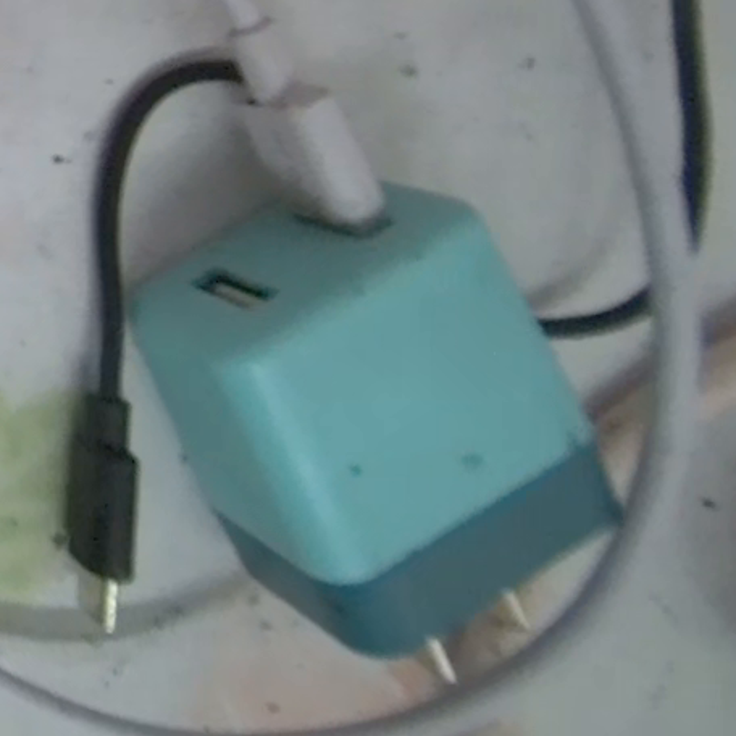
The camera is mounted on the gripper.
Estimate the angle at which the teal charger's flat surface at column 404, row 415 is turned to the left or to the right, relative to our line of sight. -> to the right by 47°
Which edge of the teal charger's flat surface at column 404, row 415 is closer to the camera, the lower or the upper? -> the upper edge
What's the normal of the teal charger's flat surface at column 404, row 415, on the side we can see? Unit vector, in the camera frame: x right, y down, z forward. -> x=0.69, y=0.29, z=-0.66
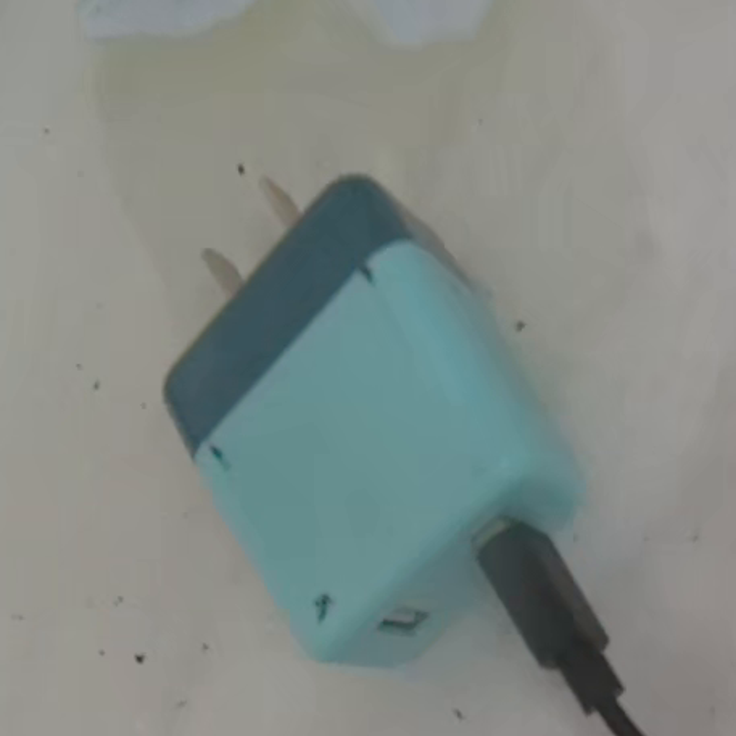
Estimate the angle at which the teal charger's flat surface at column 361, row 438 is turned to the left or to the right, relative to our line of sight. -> to the left by 31°
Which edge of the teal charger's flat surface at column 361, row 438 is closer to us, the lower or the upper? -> the lower edge
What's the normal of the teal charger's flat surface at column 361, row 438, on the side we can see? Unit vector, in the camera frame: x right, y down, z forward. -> x=-0.50, y=-0.23, z=-0.84
